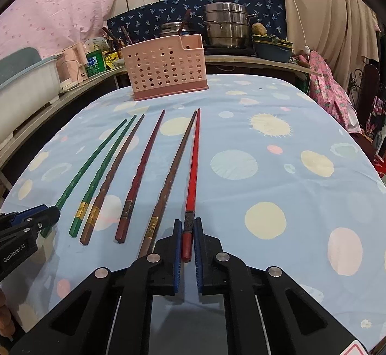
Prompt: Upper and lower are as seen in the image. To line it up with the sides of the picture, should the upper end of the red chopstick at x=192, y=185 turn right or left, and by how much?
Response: turn it left by 5 degrees

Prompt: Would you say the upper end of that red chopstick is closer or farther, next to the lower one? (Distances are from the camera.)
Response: farther

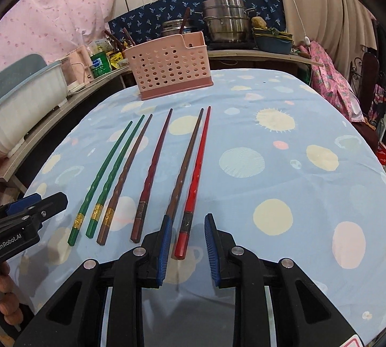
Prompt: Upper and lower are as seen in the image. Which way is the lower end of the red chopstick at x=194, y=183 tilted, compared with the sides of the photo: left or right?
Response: left

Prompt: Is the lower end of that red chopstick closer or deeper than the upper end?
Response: closer

